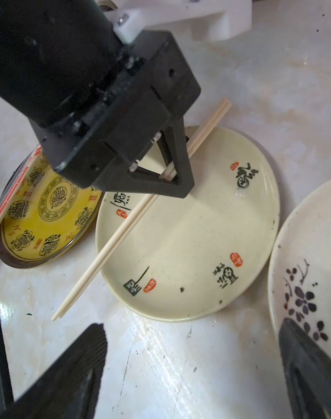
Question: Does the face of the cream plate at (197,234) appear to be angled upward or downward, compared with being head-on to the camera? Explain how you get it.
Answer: Normal (right, down, forward): [-0.44, -0.39, -0.81]
Result: Upward.

